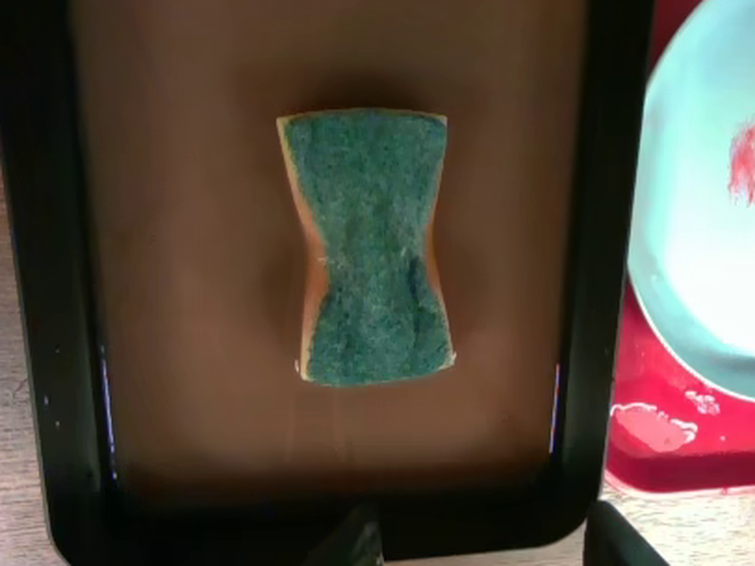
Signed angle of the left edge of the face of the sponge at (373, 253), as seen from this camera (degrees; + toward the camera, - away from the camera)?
5
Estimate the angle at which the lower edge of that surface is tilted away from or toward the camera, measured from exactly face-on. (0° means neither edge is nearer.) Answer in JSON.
{"direction": "away", "degrees": 5}
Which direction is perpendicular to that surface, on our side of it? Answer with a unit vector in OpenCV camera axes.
[0.09, 0.13, -0.99]
